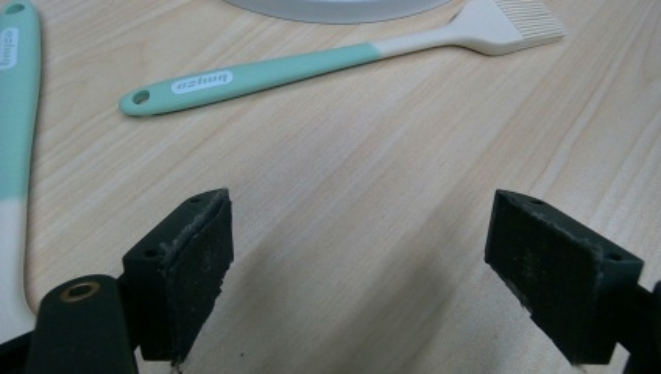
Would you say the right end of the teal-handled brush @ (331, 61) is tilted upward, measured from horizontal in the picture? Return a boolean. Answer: true
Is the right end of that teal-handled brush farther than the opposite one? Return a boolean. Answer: true
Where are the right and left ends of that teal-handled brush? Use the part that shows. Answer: (564, 14) and (119, 105)
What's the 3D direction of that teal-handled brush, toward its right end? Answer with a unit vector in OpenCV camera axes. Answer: [0.95, -0.26, 0.17]
